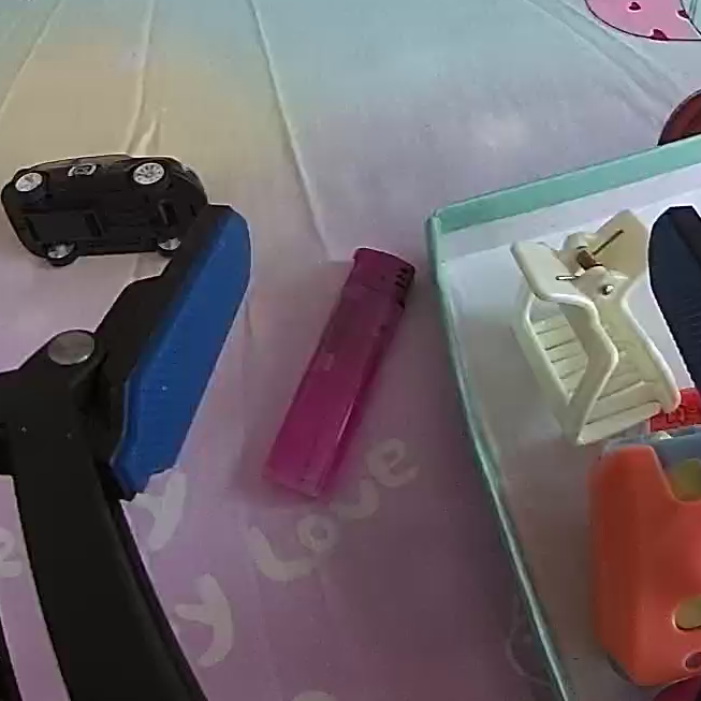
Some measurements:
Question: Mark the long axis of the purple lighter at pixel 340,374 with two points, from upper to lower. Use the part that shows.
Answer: 392,253 and 289,493

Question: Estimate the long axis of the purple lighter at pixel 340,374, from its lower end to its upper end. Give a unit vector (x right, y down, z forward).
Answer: [0.38, -0.89, 0.24]

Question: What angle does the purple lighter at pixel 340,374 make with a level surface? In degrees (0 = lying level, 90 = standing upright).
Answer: 1 degree.

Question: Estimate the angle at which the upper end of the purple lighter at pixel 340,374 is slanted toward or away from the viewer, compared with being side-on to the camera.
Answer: 12 degrees away.

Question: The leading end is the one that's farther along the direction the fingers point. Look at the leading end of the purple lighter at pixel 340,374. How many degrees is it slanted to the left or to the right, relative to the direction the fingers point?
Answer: 21 degrees right.

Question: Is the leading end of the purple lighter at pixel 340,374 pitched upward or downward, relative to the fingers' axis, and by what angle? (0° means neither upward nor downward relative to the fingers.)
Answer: 31 degrees up.

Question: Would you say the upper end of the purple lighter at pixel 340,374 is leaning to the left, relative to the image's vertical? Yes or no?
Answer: No.

